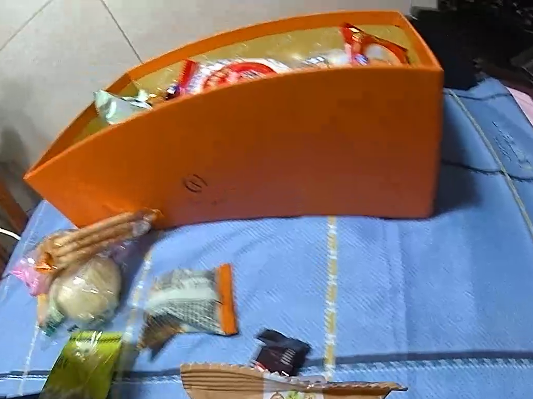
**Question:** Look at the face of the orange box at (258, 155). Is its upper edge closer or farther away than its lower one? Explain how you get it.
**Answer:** Normal (right, down, forward): [-0.20, 0.71, -0.68]
Result: closer

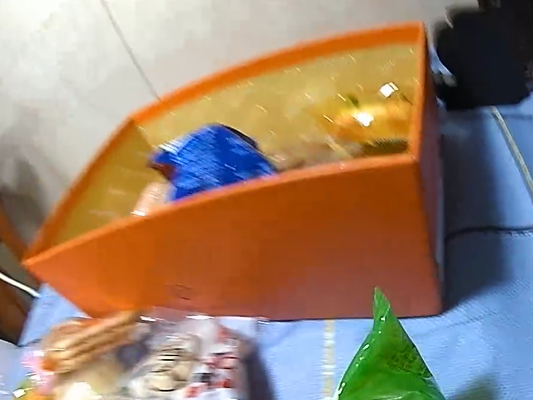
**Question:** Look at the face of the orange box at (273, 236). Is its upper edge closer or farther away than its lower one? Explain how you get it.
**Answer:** Normal (right, down, forward): [-0.27, 0.68, -0.69]
Result: closer

